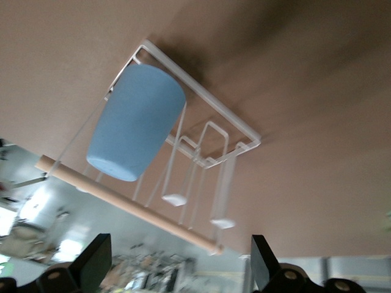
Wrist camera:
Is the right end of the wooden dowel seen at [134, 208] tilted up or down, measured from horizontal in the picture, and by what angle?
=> 26° down
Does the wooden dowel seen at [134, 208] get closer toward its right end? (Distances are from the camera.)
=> No
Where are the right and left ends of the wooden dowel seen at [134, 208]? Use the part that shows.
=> [222, 251] and [37, 160]
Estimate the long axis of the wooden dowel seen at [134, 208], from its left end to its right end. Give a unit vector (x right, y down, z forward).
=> [0.75, 0.53, 0.40]
